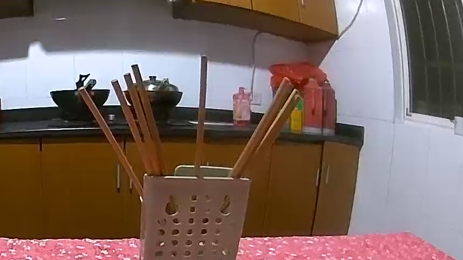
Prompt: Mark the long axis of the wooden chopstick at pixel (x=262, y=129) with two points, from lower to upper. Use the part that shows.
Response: (x=232, y=177) and (x=290, y=80)

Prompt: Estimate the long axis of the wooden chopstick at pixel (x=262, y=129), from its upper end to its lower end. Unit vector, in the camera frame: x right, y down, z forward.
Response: [-0.53, 0.84, 0.10]

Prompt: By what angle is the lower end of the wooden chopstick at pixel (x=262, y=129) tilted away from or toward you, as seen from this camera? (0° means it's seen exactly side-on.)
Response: 2 degrees away.

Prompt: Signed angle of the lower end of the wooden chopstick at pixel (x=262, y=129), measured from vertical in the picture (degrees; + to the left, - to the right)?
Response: 31

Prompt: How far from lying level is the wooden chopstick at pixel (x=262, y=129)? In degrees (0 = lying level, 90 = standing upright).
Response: 62 degrees.

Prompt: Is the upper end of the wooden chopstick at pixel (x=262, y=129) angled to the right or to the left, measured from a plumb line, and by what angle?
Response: 28 degrees right.

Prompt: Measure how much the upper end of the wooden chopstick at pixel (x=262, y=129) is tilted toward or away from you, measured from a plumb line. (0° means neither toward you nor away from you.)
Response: 1 degree toward.

